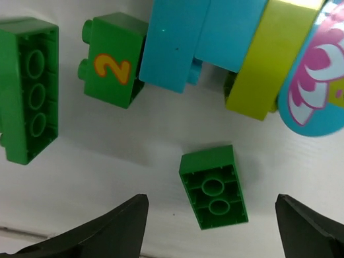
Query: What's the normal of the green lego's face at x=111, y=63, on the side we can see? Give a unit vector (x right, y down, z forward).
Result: [-0.17, 0.43, -0.89]
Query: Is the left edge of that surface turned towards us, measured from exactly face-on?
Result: No
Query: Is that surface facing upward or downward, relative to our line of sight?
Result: Downward
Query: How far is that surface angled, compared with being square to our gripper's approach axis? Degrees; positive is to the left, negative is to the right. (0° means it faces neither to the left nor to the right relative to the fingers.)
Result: 2
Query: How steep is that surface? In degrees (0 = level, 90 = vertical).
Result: 2°
